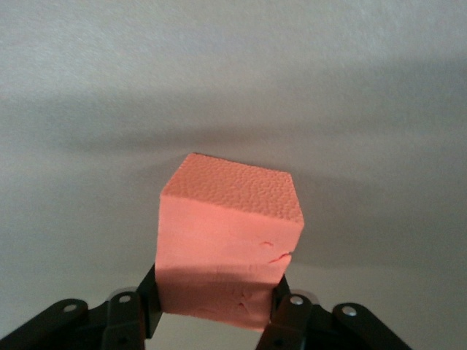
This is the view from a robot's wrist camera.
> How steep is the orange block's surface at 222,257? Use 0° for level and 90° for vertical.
4 degrees
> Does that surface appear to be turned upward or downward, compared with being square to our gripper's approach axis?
down
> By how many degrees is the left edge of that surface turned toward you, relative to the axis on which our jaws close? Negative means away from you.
-5
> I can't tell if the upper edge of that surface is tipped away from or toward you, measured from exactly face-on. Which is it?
toward
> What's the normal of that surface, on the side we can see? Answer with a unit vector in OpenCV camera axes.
[-0.09, 0.41, -0.91]
